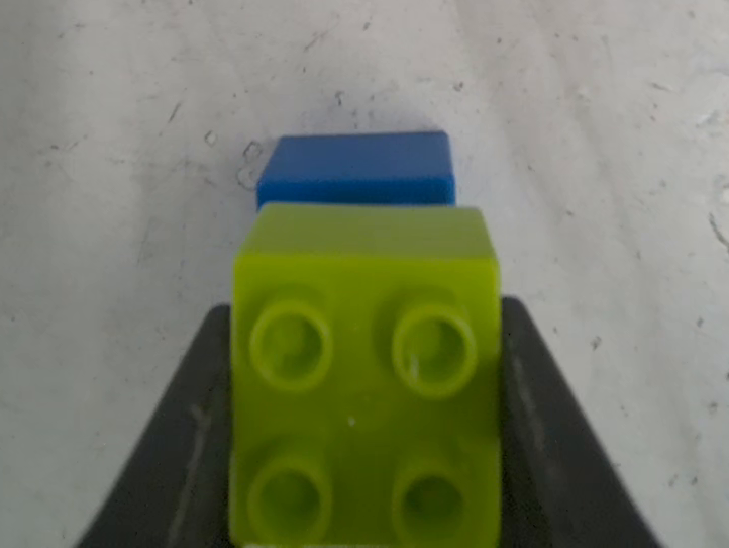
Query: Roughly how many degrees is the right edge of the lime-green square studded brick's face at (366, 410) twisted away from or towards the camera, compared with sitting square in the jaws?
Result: away by 1°
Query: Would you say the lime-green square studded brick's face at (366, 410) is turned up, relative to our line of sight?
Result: no
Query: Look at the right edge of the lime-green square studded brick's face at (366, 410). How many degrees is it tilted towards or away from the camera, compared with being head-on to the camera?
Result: away by 2°
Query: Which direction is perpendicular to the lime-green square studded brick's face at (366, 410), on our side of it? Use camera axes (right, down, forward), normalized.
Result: [0.02, 0.32, -0.95]
